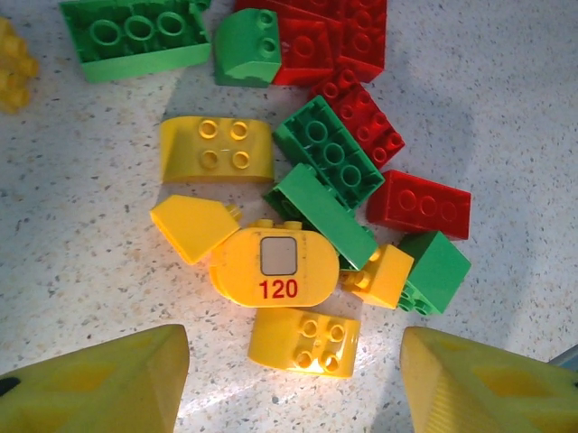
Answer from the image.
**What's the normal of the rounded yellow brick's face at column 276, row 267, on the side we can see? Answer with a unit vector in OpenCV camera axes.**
x=0.34, y=-0.12, z=-0.93

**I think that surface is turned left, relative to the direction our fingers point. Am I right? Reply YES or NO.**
NO

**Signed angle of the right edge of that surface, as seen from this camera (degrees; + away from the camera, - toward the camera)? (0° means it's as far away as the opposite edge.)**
18

